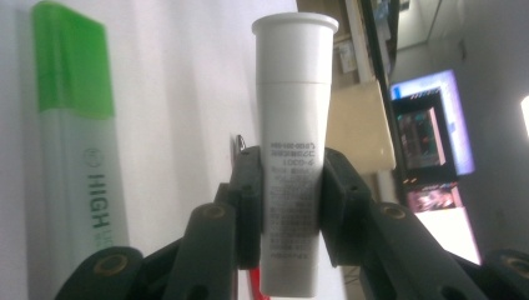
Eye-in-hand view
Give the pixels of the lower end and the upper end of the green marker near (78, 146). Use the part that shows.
(94, 279) and (62, 4)
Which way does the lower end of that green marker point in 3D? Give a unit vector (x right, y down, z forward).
[0.16, 0.99, -0.06]
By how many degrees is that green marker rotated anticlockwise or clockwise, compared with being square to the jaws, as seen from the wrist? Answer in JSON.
{"direction": "anticlockwise", "degrees": 10}
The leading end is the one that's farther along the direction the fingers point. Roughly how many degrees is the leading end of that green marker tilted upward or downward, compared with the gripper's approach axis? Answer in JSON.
{"direction": "up", "degrees": 68}
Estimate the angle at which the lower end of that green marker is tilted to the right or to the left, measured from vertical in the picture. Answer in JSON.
{"direction": "right", "degrees": 7}
